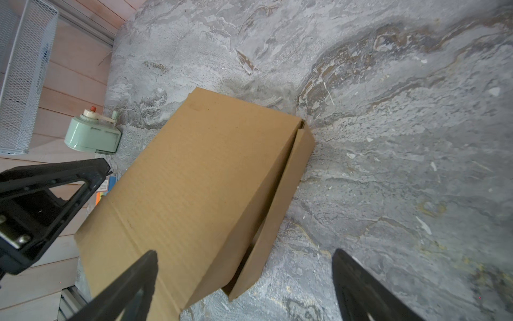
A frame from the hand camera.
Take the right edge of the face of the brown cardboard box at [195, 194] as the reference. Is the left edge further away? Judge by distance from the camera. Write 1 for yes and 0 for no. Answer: 1
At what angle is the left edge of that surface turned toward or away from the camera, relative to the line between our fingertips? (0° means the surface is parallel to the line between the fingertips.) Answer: away from the camera by 21 deg
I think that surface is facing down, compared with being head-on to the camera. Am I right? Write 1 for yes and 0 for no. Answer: 0
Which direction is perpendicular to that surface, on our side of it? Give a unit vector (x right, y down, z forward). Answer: x=-0.30, y=-0.47, z=-0.83
